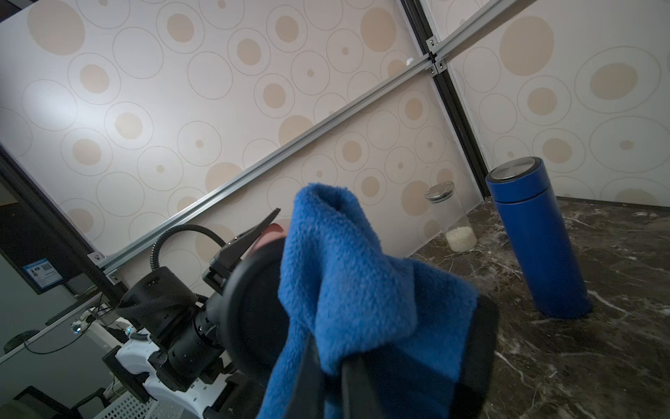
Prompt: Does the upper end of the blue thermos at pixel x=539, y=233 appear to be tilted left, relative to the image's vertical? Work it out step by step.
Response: Ends: upper x=513, y=160; lower x=568, y=319
Result: Yes

